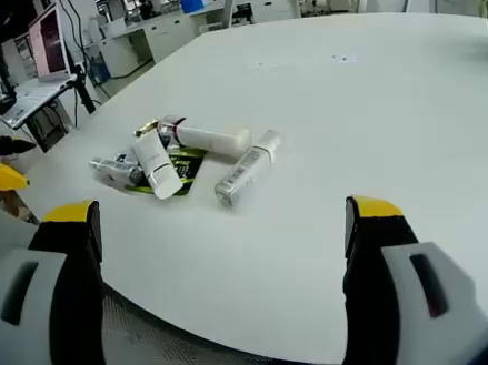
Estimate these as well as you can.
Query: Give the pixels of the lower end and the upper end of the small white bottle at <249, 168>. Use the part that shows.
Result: <219, 201> and <278, 133>
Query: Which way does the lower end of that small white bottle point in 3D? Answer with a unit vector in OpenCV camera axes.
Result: [-0.58, 0.68, -0.45]
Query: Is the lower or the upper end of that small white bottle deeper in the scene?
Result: The upper end.
